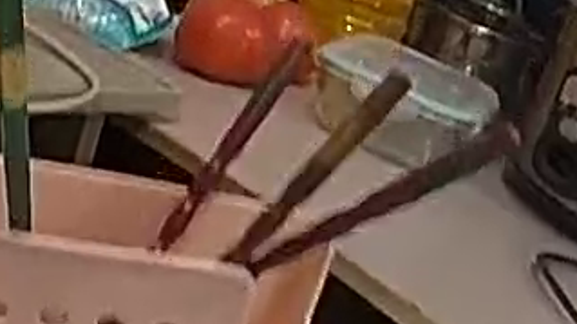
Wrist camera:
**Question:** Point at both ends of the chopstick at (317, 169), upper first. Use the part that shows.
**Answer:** (404, 75) and (229, 264)

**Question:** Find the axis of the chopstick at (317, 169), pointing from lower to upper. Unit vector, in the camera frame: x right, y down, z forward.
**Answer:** x=0.67, y=-0.73, z=-0.09

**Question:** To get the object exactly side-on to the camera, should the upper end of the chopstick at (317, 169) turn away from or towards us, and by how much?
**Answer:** turn it away from us by 4°

